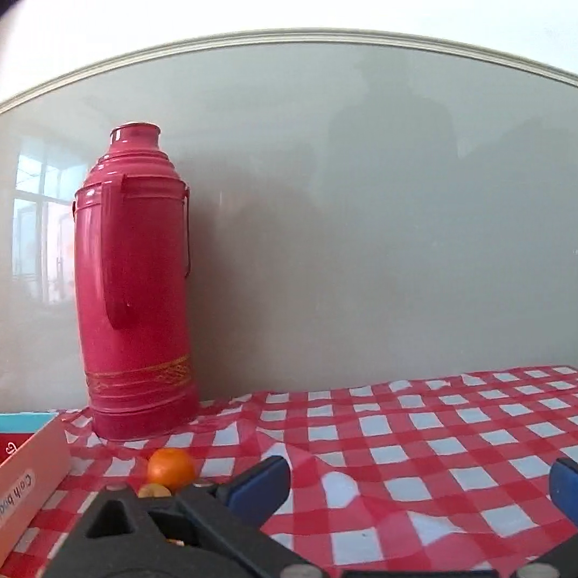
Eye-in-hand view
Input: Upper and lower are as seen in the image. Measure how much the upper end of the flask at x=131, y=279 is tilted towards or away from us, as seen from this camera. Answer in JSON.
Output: {"direction": "towards", "degrees": 2}
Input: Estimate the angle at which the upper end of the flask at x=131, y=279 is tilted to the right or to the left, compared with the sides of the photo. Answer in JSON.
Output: {"direction": "left", "degrees": 1}
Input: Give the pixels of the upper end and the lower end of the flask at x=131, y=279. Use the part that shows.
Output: x=144, y=122 and x=147, y=437
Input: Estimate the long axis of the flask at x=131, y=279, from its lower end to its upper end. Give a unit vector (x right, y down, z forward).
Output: (0.01, -1.00, -0.07)
